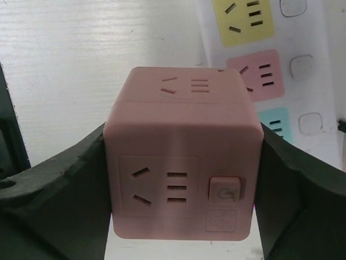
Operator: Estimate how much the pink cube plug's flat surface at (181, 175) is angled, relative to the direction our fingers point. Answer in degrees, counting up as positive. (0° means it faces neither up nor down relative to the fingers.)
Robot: 29
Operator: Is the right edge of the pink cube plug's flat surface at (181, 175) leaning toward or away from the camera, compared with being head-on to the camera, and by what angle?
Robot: Toward the camera by 2°
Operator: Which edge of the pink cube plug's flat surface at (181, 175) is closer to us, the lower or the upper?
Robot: The upper edge
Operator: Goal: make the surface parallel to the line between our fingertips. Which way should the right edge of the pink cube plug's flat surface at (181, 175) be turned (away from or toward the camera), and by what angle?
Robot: Turn it away from the camera by 1°
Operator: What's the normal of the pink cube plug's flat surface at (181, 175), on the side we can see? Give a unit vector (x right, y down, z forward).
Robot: (-0.06, 0.49, -0.87)
